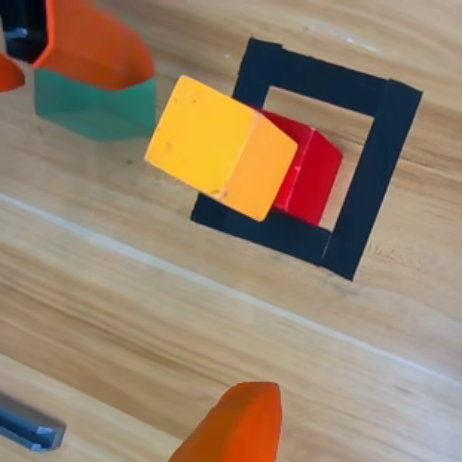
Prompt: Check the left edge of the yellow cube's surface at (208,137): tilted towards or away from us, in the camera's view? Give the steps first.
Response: Normal (right, down, forward): [-0.50, -0.18, -0.85]
Result: away

